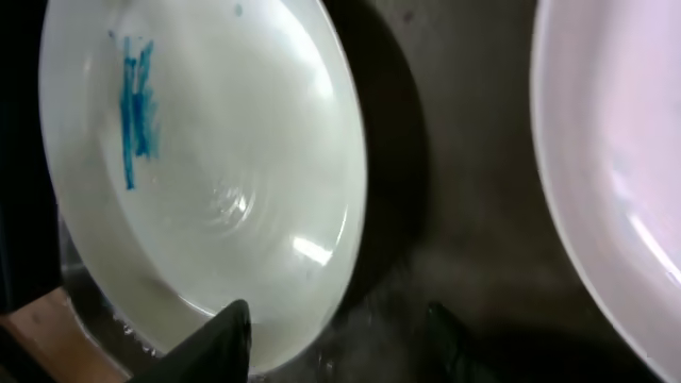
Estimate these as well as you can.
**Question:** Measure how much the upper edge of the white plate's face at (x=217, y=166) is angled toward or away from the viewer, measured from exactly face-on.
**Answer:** toward by 11°

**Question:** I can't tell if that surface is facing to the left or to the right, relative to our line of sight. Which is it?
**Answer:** left

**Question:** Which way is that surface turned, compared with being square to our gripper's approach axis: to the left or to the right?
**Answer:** left

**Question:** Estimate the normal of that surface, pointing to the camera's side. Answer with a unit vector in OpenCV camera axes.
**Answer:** (-0.48, 0.18, -0.86)

